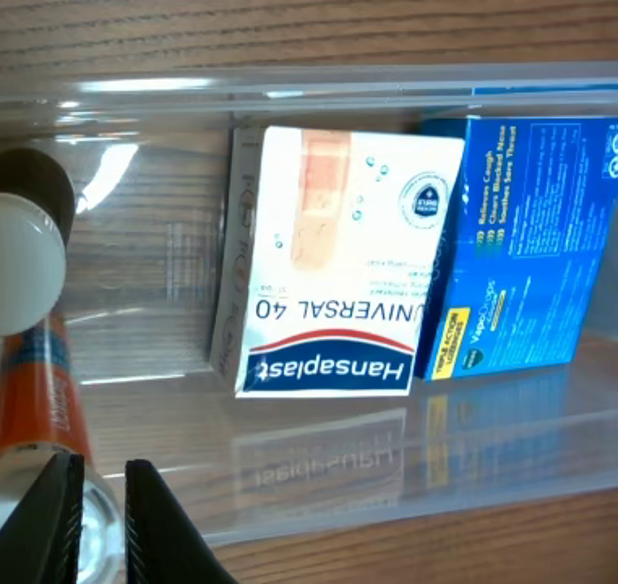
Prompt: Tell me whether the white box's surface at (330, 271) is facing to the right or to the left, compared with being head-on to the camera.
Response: right

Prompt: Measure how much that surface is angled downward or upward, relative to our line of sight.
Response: 15 degrees down

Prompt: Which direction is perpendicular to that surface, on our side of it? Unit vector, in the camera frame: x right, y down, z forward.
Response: x=0.43, y=0.26, z=-0.87

